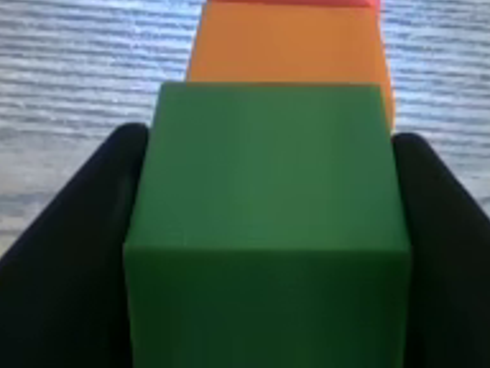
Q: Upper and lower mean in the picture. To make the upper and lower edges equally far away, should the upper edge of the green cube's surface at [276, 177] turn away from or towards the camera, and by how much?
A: Turn it towards the camera by 48°.
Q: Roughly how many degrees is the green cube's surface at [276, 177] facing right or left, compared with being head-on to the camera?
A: Right by 2°.
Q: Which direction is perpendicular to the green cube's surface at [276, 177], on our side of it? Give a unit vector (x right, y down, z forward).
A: (0.01, -0.74, -0.68)
